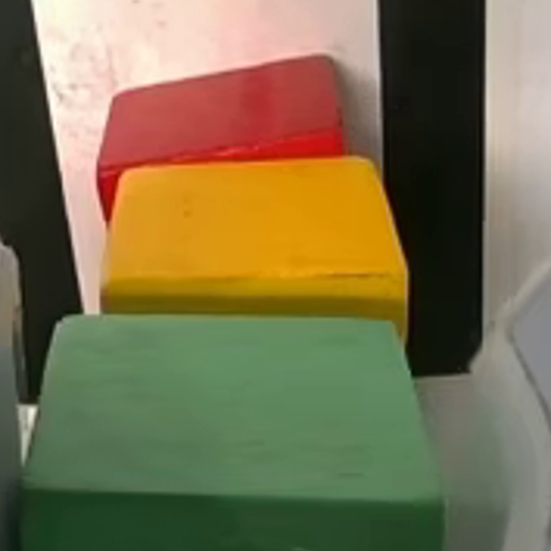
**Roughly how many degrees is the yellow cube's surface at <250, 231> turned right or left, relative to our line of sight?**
5° left.

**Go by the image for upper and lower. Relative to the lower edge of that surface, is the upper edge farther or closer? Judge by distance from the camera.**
Farther.

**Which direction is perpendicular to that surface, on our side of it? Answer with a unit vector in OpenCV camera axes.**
x=-0.03, y=-0.88, z=-0.48

